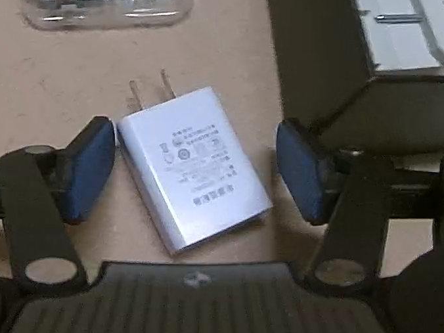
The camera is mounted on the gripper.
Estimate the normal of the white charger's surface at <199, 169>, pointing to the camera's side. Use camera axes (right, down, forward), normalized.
x=0.15, y=-0.21, z=-0.97
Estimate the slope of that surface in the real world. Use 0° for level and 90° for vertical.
4°
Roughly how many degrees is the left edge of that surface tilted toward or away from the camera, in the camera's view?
toward by 6°
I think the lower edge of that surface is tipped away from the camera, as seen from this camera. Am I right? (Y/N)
N
